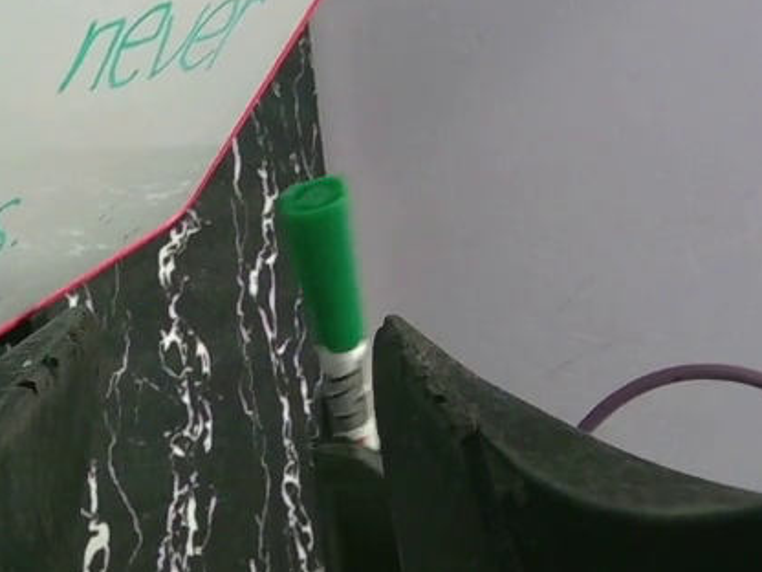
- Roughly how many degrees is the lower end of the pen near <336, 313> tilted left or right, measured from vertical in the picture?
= right by 10 degrees
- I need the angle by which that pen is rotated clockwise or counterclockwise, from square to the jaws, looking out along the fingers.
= counterclockwise by 11 degrees
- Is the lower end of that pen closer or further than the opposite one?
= further
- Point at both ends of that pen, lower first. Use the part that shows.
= <360, 452> and <313, 178>
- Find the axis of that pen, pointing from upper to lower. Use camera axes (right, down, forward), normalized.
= [0.08, 0.70, 0.71]
